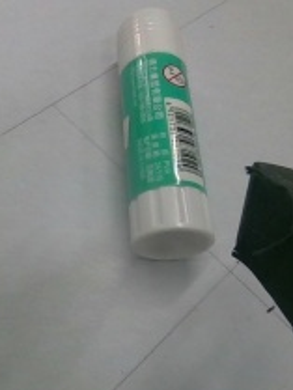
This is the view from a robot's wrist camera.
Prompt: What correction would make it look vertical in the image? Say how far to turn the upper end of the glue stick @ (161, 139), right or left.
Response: Turn it right by 5 degrees.

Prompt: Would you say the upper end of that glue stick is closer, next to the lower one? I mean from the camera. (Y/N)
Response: N

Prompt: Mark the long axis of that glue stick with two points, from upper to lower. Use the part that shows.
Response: (148, 8) and (172, 259)

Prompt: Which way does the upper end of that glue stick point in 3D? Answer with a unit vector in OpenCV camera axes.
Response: x=-0.06, y=-0.87, z=0.50

